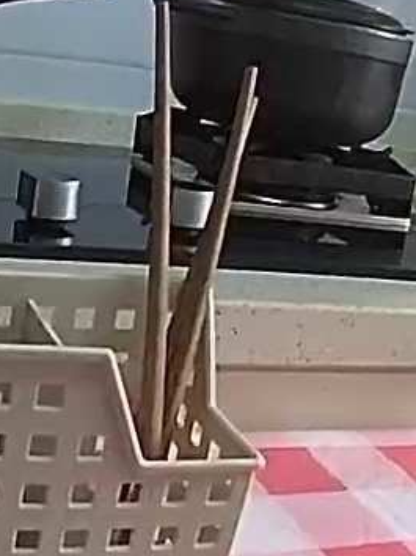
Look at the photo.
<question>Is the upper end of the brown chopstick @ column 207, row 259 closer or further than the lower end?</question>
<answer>further</answer>
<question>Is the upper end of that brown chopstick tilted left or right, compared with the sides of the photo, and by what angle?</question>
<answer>15 deg right</answer>
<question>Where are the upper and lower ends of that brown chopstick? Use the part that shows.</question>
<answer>column 254, row 65 and column 152, row 452</answer>
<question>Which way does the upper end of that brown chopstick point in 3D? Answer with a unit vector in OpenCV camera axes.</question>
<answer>[0.26, -0.94, 0.23]</answer>
